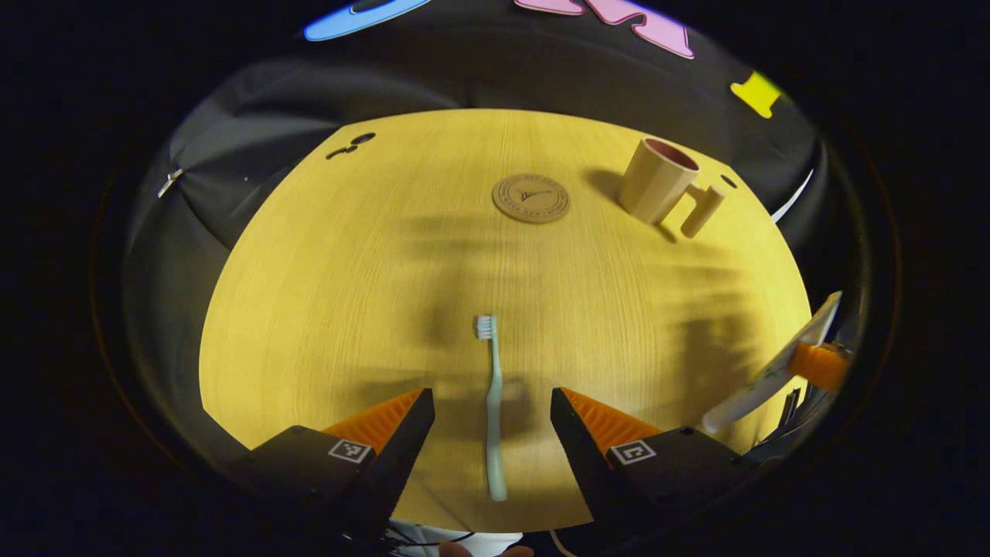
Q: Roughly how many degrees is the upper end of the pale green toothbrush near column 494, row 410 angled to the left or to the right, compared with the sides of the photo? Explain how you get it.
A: Ends: upper column 494, row 314; lower column 494, row 502
Result: 0°
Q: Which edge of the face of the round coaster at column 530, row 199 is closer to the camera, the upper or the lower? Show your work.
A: Normal (right, down, forward): x=0.03, y=-0.46, z=-0.89
Result: lower
